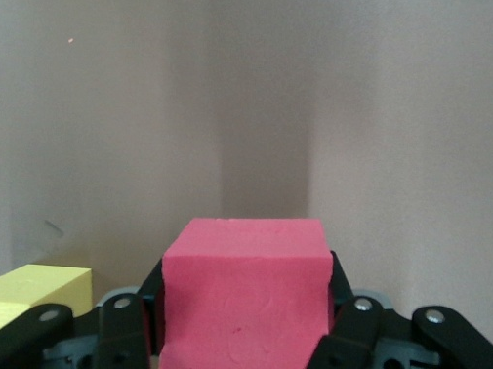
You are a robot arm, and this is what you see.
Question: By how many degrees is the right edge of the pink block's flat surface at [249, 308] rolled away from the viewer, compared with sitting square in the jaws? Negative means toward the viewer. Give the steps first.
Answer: Normal (right, down, forward): x=-0.09, y=0.06, z=-0.99
Line between the fingertips: x=1.00, y=-0.01, z=-0.08
Result: 0

